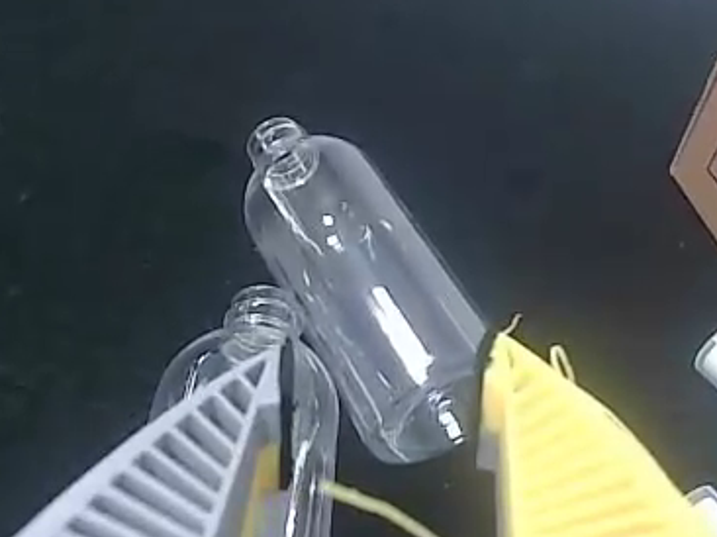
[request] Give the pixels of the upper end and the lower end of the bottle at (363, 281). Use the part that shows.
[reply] (275, 117) and (452, 448)
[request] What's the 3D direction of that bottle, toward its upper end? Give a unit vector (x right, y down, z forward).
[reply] x=-0.40, y=-0.75, z=0.52
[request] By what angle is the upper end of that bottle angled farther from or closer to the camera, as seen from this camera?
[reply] Farther from the camera by 32°
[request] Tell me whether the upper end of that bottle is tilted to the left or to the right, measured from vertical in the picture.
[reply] To the left
